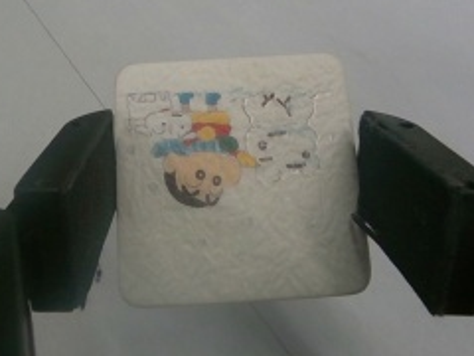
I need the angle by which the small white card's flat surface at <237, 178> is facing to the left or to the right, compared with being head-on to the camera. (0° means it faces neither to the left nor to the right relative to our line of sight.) Right by 5 deg
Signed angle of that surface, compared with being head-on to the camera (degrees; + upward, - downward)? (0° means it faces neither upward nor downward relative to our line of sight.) 4
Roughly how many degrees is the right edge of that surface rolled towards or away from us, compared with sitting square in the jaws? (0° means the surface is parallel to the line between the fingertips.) 0 deg
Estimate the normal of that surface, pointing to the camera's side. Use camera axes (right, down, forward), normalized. (0.09, -0.06, -0.99)
